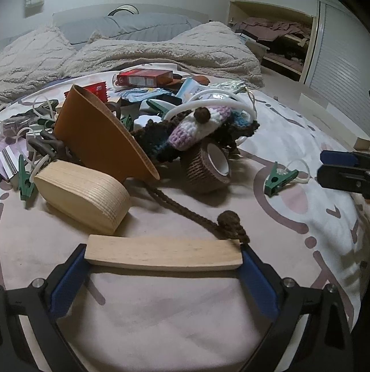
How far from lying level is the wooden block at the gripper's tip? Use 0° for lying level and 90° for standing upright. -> 2°
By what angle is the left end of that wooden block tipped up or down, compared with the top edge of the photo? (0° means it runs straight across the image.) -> 4° up
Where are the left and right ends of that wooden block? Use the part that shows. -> (85,246) and (242,256)
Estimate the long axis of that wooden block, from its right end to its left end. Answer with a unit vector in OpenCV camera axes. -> [-1.00, -0.05, -0.07]
